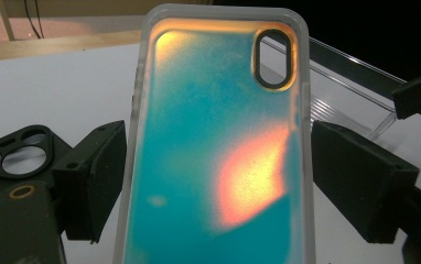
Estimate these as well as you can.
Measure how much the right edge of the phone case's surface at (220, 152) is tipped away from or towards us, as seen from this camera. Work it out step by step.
Normal (right, down, forward): (0.05, -0.16, -0.99)
Result: 6° away
